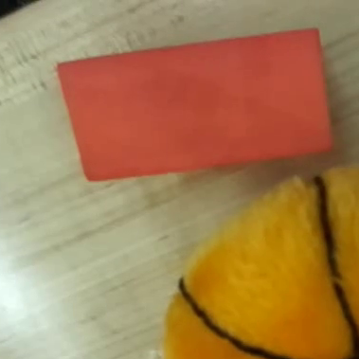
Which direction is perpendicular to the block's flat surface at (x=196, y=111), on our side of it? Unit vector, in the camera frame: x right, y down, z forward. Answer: [-0.14, 0.25, -0.96]
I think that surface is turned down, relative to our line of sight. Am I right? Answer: yep
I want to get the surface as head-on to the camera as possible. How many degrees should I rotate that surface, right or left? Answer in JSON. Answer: {"turn": "right", "degrees": 7}
